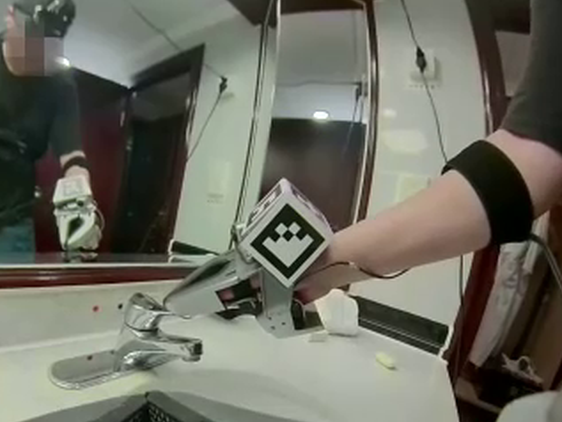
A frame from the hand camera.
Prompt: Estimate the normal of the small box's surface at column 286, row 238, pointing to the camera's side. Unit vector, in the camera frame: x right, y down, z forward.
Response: x=0.27, y=0.04, z=-0.96

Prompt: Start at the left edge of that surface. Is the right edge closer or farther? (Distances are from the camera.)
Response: Farther.

